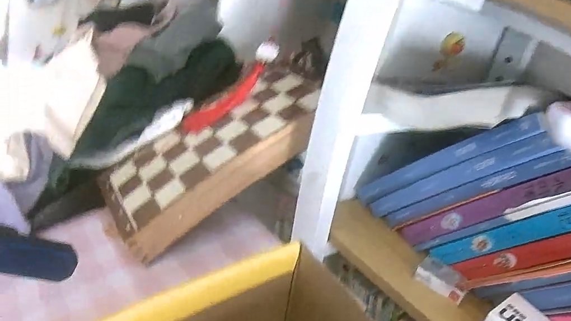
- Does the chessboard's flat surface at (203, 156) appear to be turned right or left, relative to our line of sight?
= Left.
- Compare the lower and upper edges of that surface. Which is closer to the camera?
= Lower.
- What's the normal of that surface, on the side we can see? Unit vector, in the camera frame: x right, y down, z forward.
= x=-0.23, y=-0.74, z=-0.64
